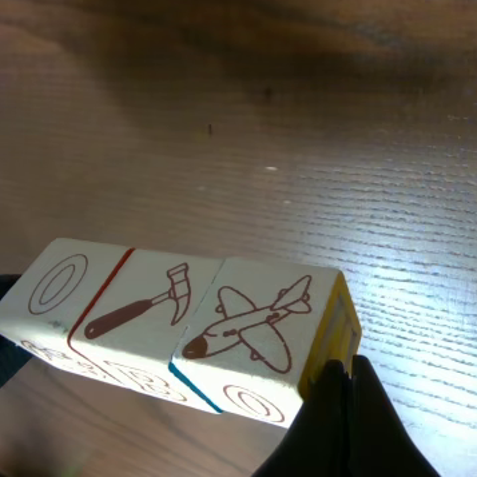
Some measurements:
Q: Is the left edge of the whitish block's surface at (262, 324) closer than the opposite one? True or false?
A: false
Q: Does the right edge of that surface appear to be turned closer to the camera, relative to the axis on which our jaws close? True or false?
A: true
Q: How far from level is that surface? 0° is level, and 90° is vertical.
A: 60 deg
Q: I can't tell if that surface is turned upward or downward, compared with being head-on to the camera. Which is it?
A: up
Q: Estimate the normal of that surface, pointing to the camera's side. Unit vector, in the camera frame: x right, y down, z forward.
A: [-0.32, -0.67, -0.67]
